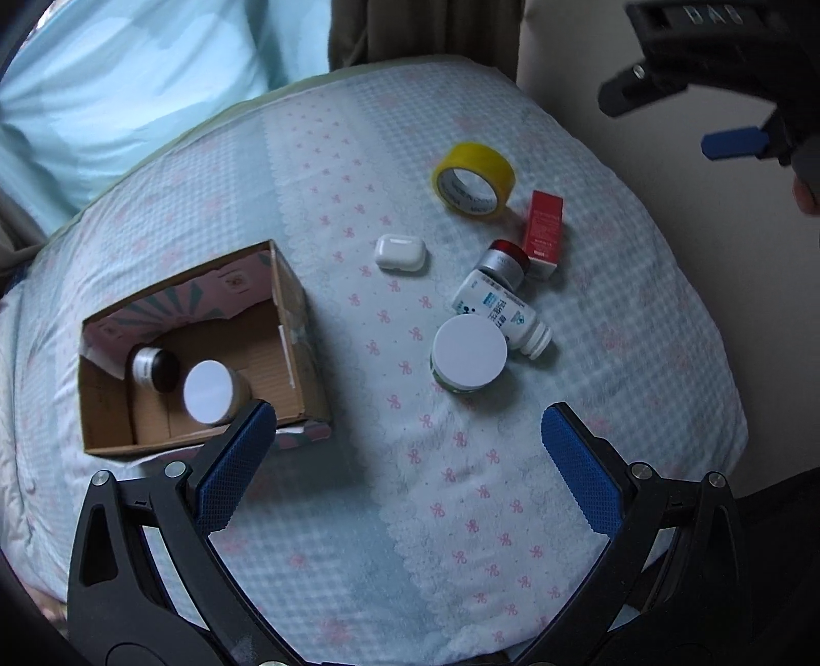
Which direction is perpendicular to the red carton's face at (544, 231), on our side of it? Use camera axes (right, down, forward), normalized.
(-0.07, -0.25, -0.97)
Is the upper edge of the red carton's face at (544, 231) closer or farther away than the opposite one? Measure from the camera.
farther away
